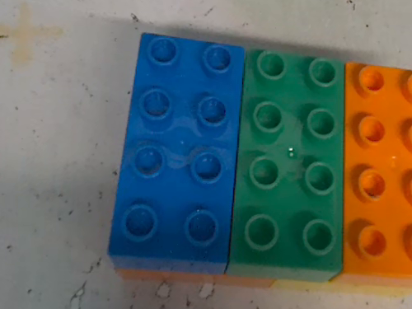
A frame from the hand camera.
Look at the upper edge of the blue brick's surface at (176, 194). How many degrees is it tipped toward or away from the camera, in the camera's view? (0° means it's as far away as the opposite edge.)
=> Away from the camera by 15 degrees.
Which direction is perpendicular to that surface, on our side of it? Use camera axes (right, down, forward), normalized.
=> [-0.01, -0.32, -0.95]
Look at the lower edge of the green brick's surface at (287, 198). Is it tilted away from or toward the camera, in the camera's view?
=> Toward the camera.
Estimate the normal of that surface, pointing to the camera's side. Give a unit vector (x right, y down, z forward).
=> [-0.01, -0.34, -0.94]
